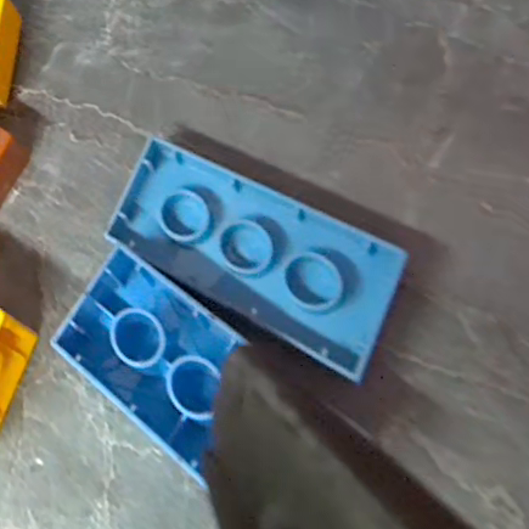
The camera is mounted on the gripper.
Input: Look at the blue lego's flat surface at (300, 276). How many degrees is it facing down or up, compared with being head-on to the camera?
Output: 13° up.
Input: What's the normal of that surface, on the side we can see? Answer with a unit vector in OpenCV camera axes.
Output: [-0.11, -0.23, -0.97]
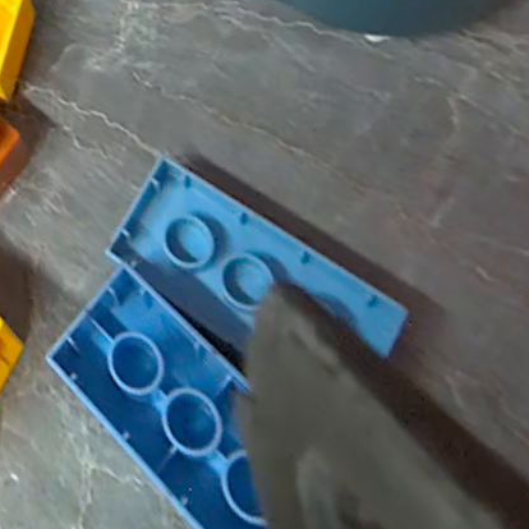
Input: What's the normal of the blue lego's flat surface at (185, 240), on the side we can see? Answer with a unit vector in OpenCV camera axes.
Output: [0.08, -0.25, -0.96]
